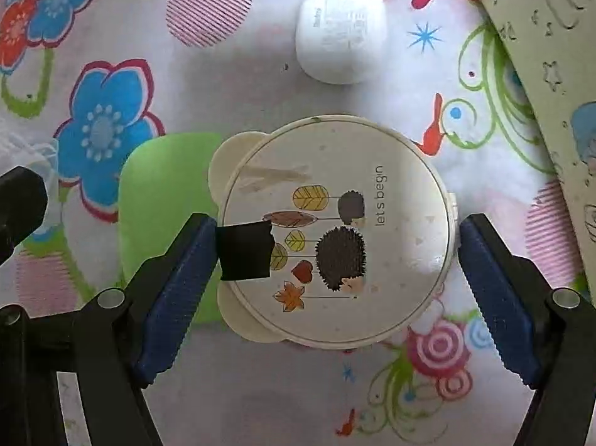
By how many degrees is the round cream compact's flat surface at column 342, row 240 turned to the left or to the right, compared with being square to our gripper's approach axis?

5 degrees to the left.

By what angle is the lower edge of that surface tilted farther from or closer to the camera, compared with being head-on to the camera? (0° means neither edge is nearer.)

2 degrees farther from the camera.

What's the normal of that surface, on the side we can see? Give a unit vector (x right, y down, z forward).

[-0.17, 0.00, -0.98]

